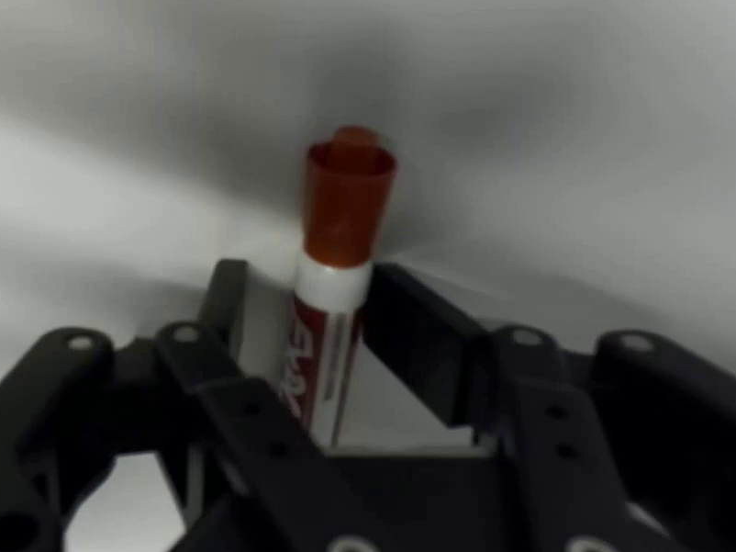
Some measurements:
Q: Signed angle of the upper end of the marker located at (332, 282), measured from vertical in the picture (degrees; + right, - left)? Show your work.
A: Ends: upper (357, 126); lower (306, 442)
Result: 9
